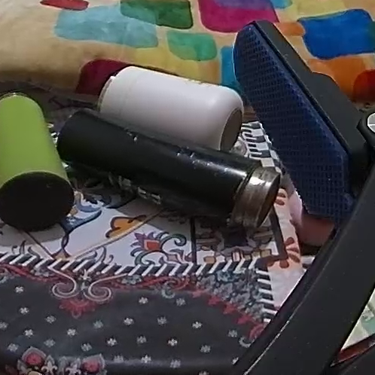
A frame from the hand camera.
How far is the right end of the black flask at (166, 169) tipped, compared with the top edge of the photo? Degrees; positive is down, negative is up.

19

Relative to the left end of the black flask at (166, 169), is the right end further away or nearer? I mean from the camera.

Nearer.

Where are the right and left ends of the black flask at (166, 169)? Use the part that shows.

(274, 201) and (60, 129)

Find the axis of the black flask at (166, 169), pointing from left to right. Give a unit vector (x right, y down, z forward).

x=0.88, y=0.34, z=-0.34

